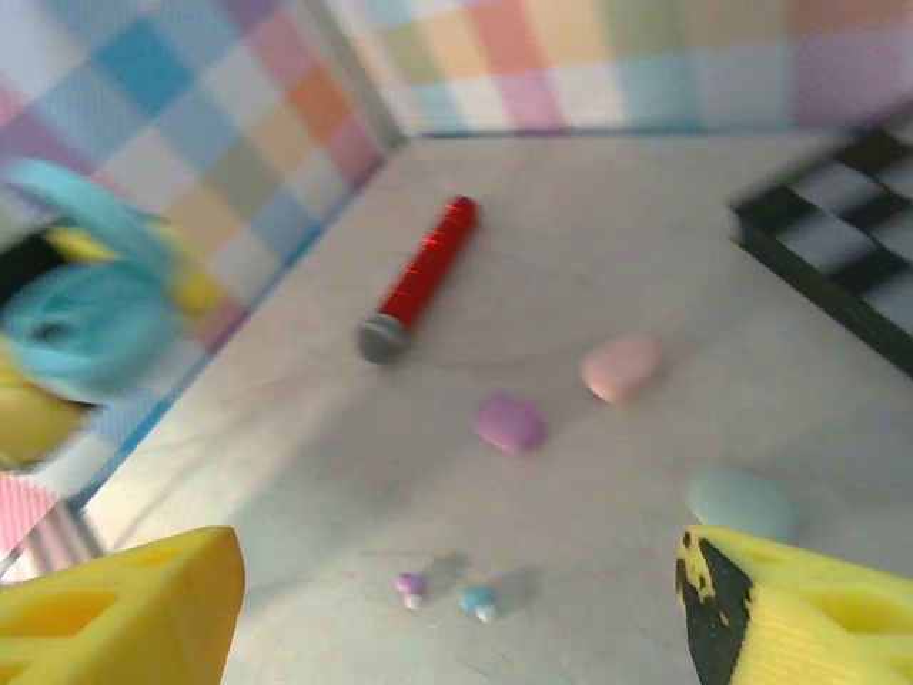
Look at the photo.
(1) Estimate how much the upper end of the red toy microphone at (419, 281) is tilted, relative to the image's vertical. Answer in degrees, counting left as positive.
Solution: -33
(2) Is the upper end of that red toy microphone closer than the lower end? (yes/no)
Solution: No.
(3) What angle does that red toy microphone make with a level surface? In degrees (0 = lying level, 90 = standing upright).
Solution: 2 degrees.
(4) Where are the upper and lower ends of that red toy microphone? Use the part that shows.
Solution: (471, 200) and (368, 361)
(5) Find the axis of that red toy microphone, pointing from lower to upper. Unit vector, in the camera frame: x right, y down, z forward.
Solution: (0.43, -0.77, 0.46)
